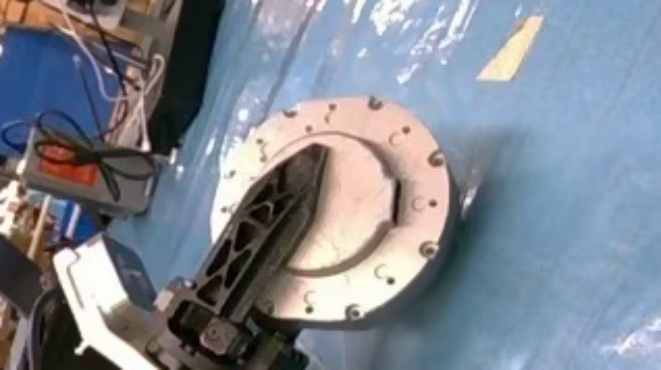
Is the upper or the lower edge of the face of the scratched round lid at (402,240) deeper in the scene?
The upper edge.
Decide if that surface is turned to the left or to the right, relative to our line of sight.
To the left.
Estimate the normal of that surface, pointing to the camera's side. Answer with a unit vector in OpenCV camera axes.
x=-0.42, y=-0.42, z=-0.81
